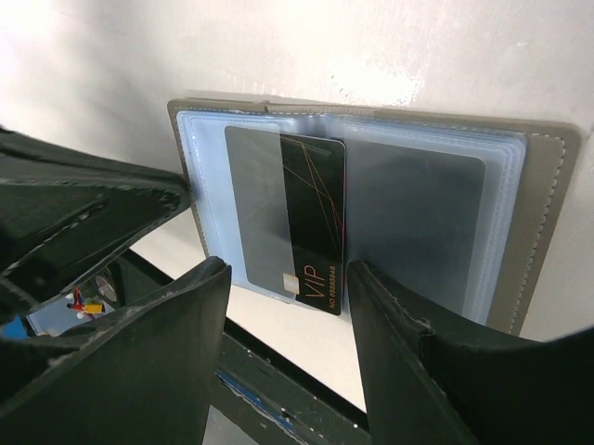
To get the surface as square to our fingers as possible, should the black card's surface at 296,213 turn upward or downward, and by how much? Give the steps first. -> Normal (right, down, forward): x=-0.52, y=0.48, z=-0.71
Fingers: x=0.00, y=-0.77, z=0.64
Result: Turn it 16° down
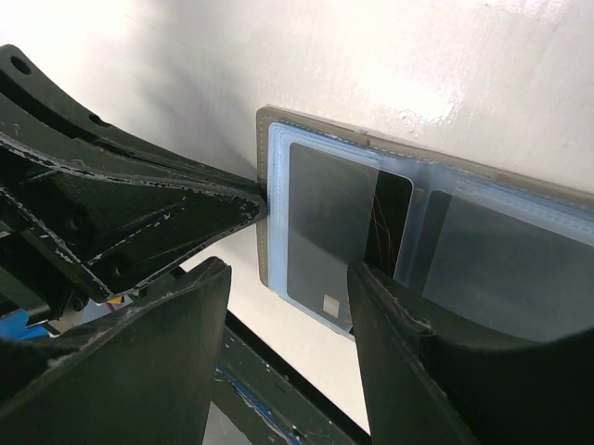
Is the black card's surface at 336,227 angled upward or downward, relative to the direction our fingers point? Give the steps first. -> Normal (right, down, forward): x=-0.62, y=0.40, z=-0.67
Fingers: x=0.00, y=-0.77, z=0.64
Result: Up
